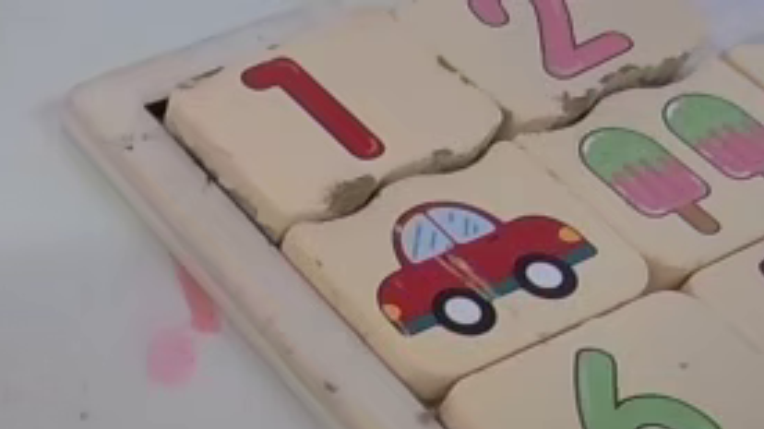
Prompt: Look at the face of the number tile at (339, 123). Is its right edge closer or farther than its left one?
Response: farther

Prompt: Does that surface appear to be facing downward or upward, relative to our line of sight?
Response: upward

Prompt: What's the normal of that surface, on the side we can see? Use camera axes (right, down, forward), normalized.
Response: (0.30, -0.73, -0.62)

